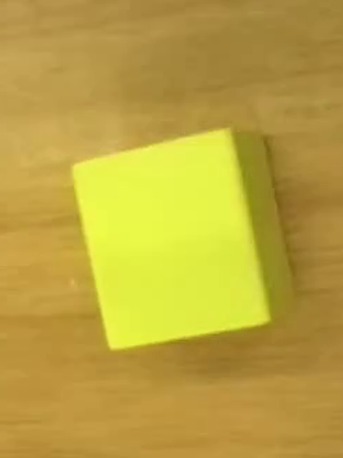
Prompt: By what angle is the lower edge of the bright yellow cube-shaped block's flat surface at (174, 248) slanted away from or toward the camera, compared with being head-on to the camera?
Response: 4° away

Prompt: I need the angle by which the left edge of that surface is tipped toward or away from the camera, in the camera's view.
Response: 3° away

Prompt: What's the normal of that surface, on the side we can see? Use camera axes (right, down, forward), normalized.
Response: [-0.06, 0.05, -1.00]

